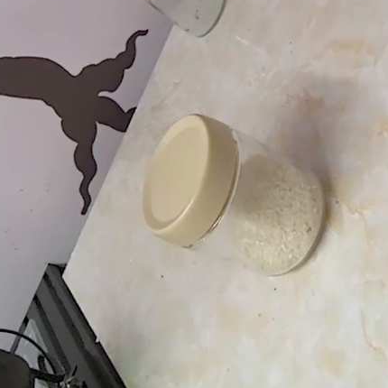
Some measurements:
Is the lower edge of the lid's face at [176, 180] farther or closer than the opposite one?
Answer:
closer
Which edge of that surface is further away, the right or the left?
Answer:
left
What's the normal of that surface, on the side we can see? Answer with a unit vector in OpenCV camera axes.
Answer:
[-0.80, -0.30, -0.52]
